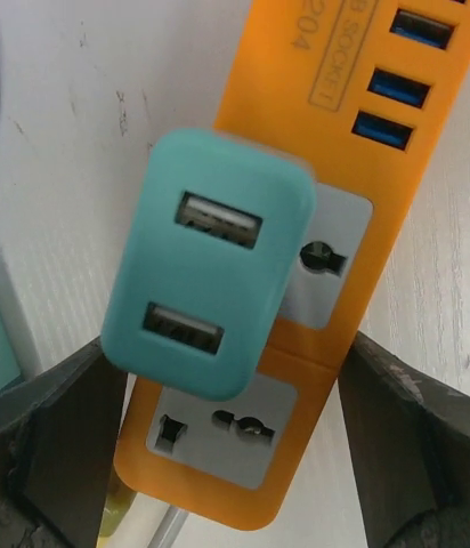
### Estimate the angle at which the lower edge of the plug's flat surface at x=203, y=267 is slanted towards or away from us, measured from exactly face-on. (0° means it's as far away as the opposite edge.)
11° away

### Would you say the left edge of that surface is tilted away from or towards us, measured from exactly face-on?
Away

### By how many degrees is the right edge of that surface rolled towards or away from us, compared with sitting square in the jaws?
5° towards

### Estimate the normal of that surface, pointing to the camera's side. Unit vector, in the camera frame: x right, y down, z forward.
x=-0.10, y=0.20, z=-0.97

